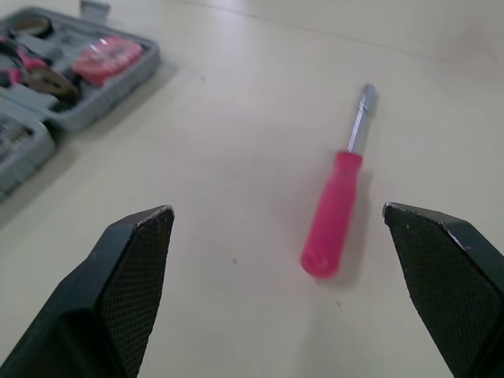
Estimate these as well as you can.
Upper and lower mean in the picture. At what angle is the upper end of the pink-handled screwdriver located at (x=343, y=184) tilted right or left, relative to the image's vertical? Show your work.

Ends: upper (x=374, y=85); lower (x=313, y=276)
Result: 18° right

